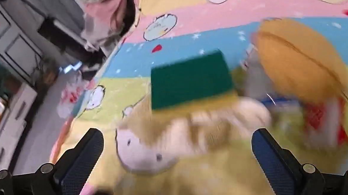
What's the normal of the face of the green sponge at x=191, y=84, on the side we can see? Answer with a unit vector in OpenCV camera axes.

x=-0.27, y=-0.45, z=-0.85

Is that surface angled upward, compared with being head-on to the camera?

yes

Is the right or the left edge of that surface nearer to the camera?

the right edge

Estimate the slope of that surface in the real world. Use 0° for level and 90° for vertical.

14°

